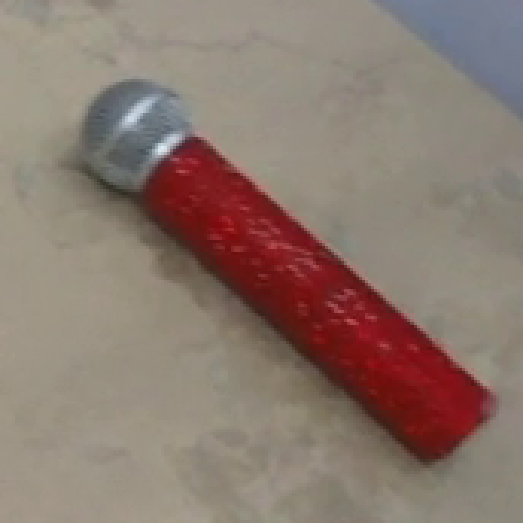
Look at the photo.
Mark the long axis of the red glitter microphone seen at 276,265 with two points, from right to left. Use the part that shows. 463,439 and 96,100
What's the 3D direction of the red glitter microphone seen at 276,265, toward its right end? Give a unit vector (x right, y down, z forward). (0.71, 0.69, -0.13)
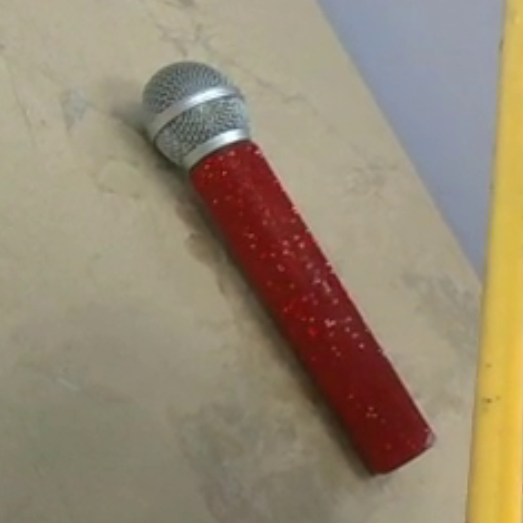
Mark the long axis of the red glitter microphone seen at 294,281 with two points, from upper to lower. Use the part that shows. 162,69 and 407,462
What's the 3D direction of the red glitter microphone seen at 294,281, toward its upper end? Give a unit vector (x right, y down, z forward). (-0.50, -0.85, 0.16)
